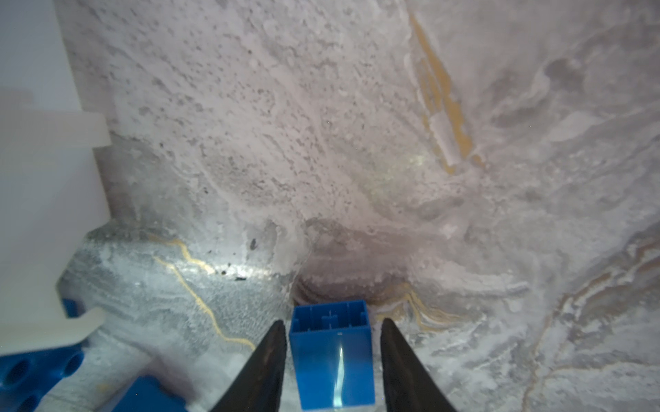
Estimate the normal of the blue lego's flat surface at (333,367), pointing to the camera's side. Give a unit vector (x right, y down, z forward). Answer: [0.01, 0.28, -0.96]
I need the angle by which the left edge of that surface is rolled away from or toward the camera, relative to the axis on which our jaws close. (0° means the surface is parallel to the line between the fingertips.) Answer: Toward the camera by 1°.
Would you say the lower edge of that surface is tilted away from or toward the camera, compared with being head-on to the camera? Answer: Away from the camera.
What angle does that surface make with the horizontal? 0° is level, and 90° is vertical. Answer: 1°.
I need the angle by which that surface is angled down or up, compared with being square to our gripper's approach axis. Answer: Up by 12°.
